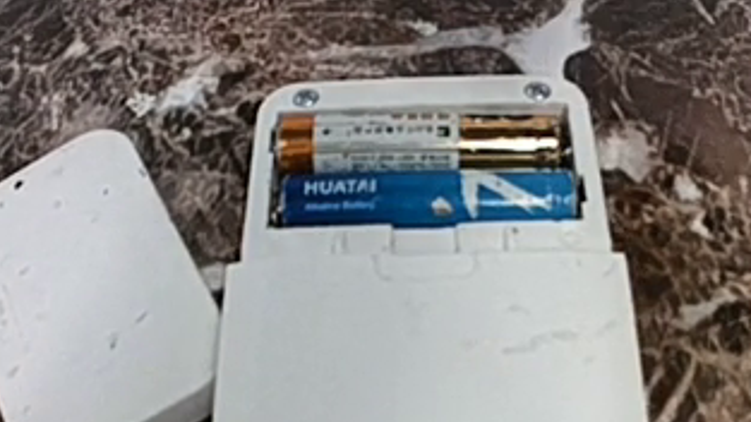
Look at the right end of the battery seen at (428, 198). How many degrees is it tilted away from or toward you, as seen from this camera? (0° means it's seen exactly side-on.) 1 deg toward
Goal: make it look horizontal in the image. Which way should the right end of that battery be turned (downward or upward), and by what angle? turn it 1 deg down
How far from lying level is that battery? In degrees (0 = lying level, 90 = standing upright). 1 deg
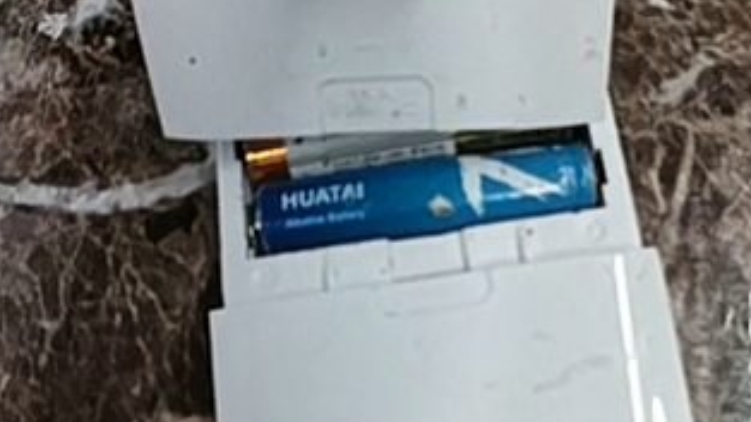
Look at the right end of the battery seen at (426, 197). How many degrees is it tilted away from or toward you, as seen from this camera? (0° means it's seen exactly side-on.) 4 deg toward
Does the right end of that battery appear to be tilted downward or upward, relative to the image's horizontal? up
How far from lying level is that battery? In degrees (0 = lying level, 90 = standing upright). 2 deg
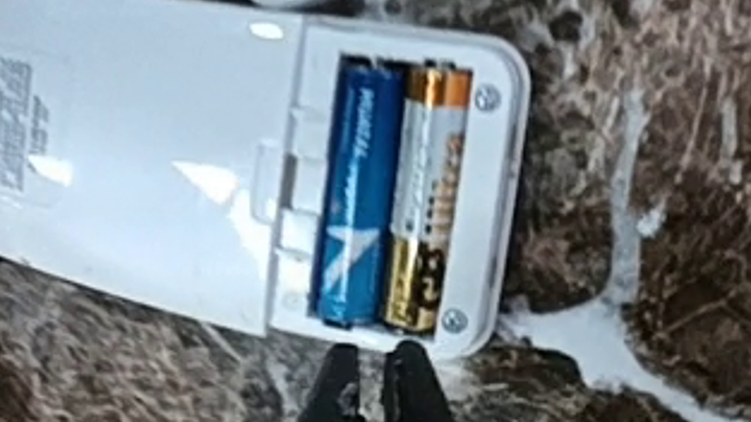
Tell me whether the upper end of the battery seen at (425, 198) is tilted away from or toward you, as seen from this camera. toward
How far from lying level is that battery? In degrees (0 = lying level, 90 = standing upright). 3 deg
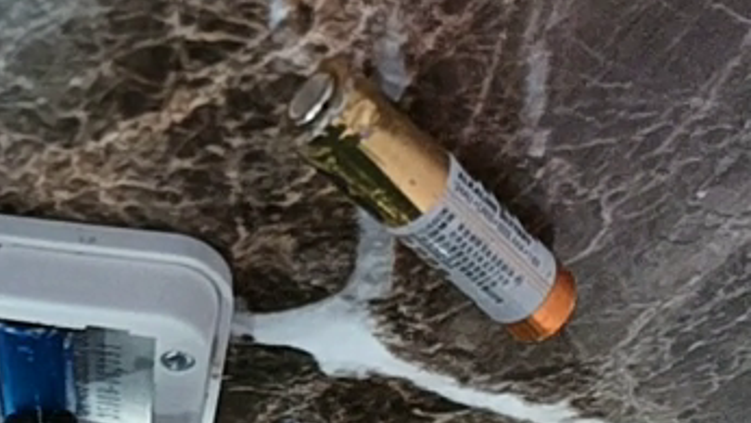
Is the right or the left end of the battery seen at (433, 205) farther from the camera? right
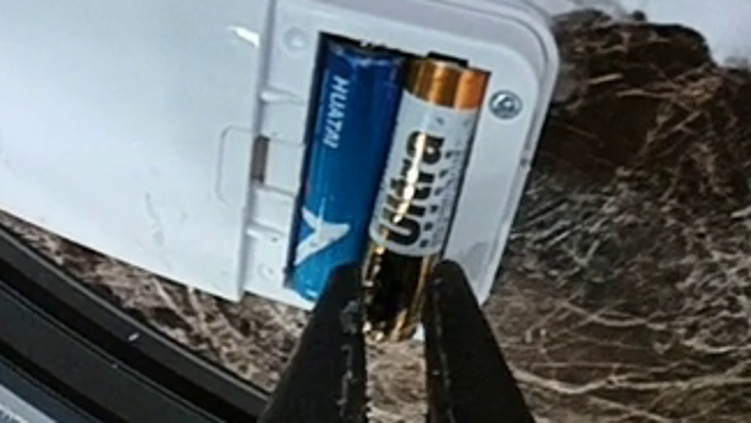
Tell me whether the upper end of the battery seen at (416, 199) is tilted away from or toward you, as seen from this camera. toward
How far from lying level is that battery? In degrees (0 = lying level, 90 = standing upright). 6 deg
